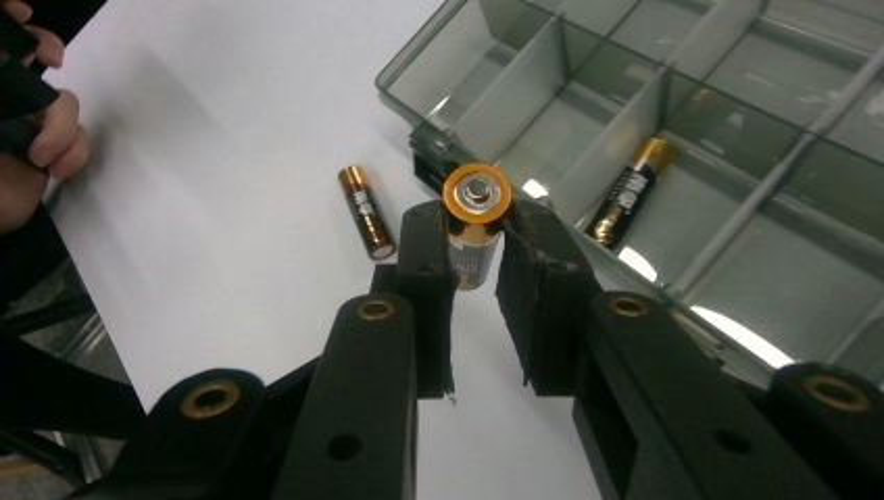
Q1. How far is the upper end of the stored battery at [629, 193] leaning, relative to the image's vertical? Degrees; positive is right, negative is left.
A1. 34

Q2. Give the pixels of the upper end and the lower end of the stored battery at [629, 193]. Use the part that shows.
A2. [665, 140] and [596, 242]

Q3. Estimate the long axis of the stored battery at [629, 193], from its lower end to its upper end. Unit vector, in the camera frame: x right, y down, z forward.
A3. [0.57, -0.82, 0.02]

